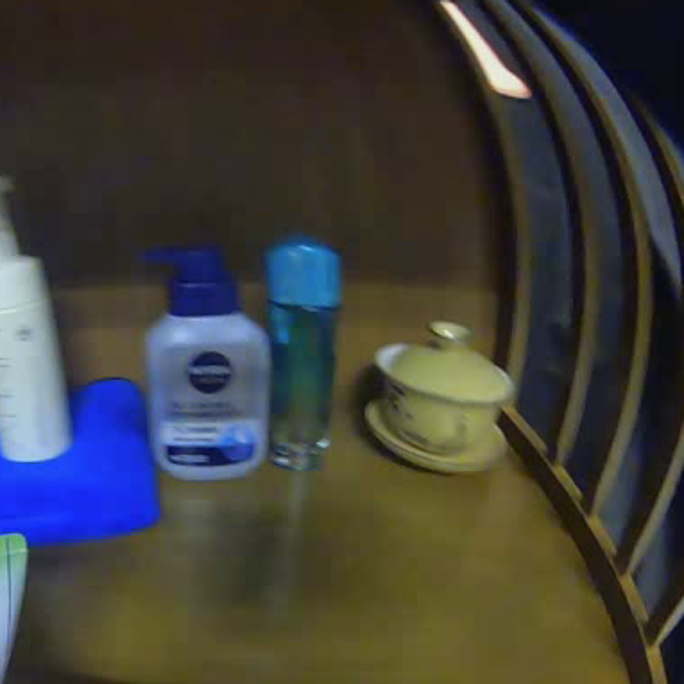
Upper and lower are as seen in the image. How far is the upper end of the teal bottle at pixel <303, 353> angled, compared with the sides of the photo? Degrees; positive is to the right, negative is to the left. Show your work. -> Ends: upper <298, 237>; lower <295, 470>
Result: 1
